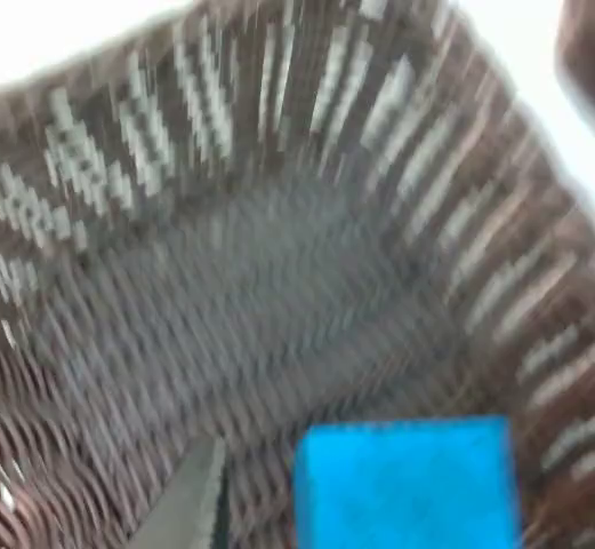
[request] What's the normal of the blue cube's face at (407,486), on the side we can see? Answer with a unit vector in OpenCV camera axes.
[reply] x=0.10, y=-0.26, z=-0.96
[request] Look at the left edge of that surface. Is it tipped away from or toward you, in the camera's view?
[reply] toward
